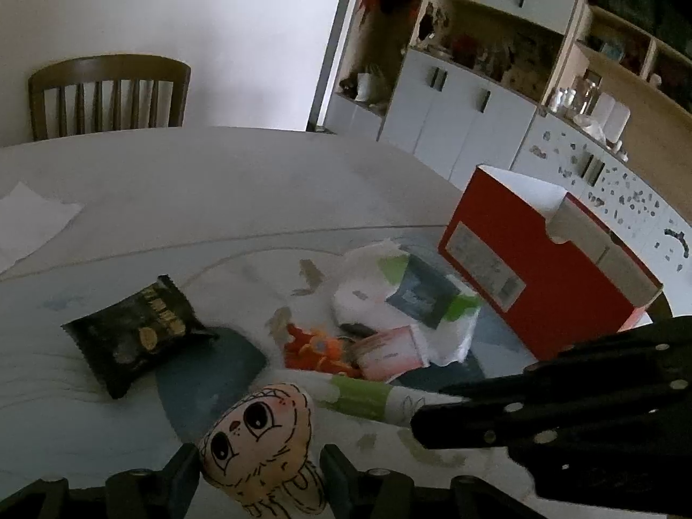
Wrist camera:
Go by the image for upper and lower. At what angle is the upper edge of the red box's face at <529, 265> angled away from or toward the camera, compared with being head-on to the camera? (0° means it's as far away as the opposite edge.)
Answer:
4° toward the camera
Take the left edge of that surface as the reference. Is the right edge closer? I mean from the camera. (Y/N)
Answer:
Y
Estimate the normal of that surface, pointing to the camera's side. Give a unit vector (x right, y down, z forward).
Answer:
(-0.77, 0.09, -0.63)
